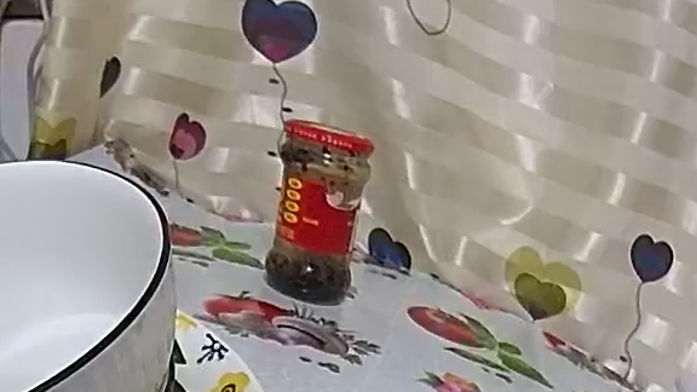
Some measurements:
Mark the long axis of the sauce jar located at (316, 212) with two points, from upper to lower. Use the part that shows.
(326, 125) and (303, 299)

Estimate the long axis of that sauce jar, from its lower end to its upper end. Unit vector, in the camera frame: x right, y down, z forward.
x=0.20, y=-0.96, z=-0.19

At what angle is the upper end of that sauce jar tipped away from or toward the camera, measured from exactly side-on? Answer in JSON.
{"direction": "toward", "degrees": 13}

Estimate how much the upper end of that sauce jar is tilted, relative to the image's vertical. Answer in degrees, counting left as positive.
-8

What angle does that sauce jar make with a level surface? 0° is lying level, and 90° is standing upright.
89 degrees

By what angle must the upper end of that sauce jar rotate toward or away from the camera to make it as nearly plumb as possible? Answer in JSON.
{"turn": "away", "degrees": 1}

